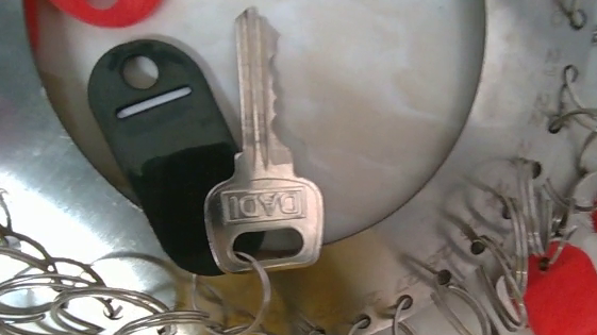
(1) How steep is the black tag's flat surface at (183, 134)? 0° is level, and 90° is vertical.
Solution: 9 degrees.
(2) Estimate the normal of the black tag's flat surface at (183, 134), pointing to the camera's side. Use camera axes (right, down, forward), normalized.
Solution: x=0.10, y=-0.03, z=-0.99
